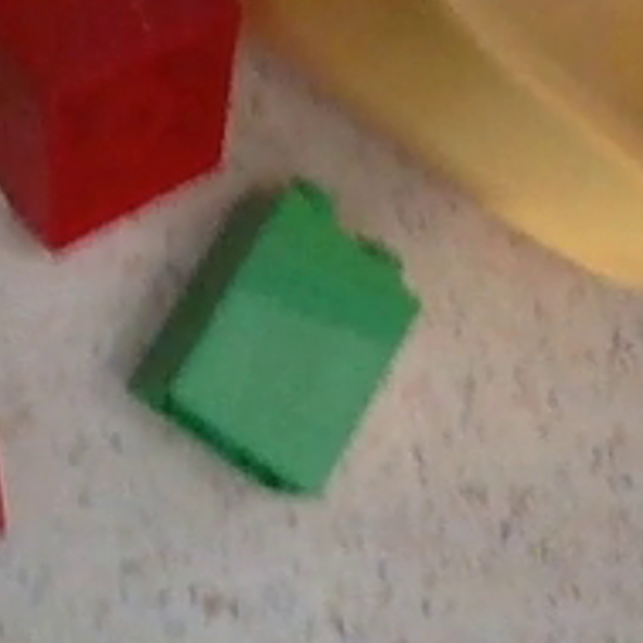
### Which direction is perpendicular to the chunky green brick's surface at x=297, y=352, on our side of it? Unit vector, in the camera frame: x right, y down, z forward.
x=0.53, y=-0.01, z=-0.85

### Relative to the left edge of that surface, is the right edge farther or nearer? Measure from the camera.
farther

